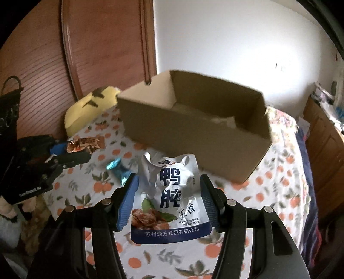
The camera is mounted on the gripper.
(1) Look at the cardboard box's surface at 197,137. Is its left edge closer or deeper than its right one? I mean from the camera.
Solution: deeper
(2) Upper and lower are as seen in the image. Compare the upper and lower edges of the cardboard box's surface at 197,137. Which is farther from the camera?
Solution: the lower edge
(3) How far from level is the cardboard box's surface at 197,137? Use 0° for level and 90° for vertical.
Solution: 88 degrees
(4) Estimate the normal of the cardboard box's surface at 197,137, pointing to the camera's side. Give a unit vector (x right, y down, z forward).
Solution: (-0.48, 0.63, -0.61)
